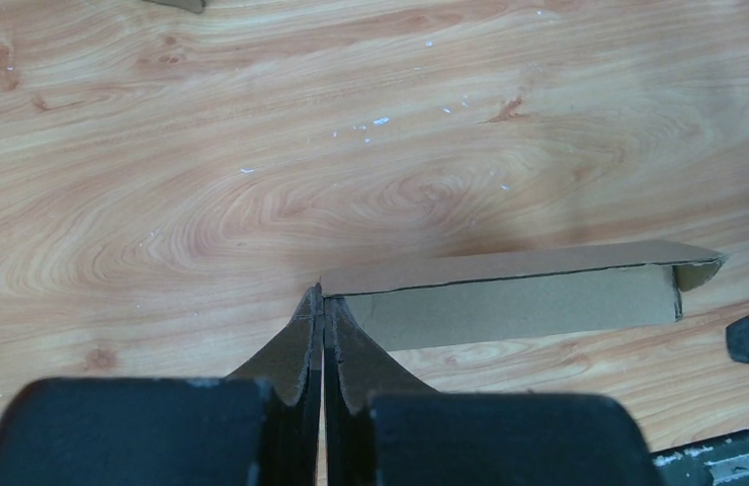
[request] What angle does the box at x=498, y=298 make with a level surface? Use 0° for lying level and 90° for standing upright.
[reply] 1°
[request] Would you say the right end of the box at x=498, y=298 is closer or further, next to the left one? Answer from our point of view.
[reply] Further
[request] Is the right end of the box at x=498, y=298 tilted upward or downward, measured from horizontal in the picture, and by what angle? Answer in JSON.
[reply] {"direction": "up", "degrees": 6}
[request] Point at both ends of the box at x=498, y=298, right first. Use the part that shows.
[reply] x=729, y=275 and x=323, y=316
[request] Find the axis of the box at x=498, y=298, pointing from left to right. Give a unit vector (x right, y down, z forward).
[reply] [0.98, -0.09, 0.15]
